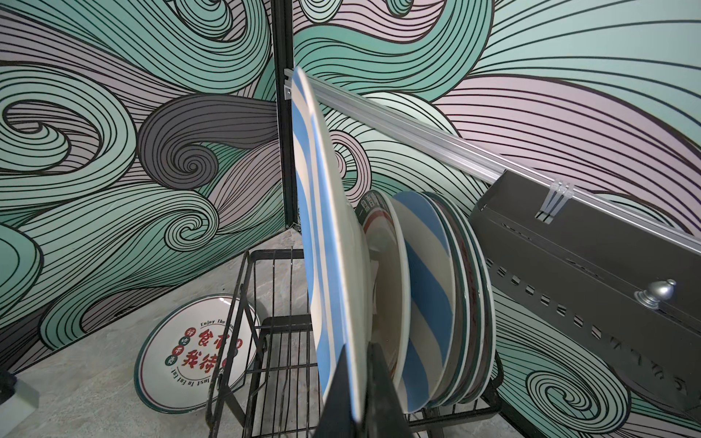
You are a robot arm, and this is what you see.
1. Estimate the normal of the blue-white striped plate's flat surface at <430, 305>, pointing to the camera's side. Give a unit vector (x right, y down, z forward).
x=-0.93, y=-0.14, z=-0.33
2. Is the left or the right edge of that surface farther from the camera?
The left edge.
